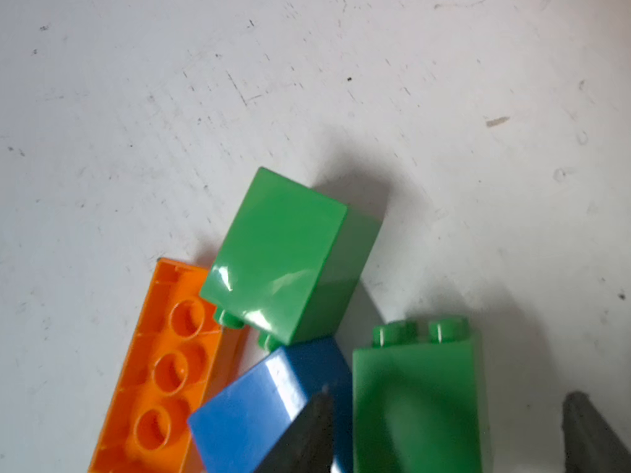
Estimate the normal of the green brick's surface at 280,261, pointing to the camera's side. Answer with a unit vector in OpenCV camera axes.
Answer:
[-0.44, -0.12, -0.89]
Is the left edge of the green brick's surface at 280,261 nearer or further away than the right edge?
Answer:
Further away.
